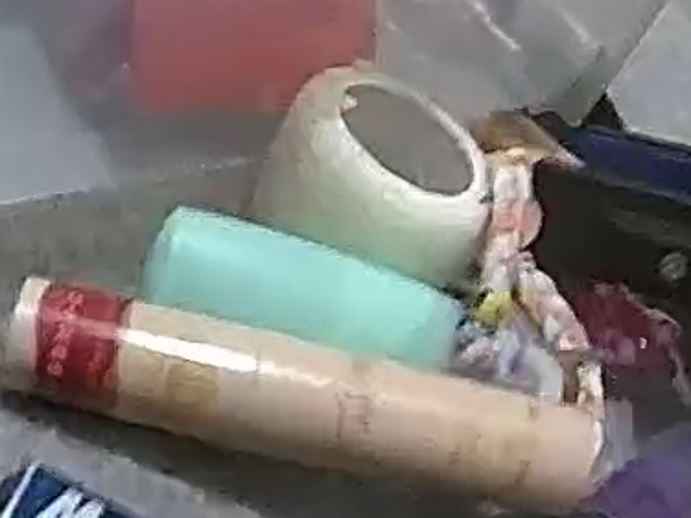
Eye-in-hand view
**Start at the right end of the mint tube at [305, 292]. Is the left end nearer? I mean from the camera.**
yes

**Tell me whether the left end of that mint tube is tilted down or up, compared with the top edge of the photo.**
up

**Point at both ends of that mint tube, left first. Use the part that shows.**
[148, 246] and [460, 339]

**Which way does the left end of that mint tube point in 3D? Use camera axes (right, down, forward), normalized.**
x=-0.92, y=-0.26, z=-0.28

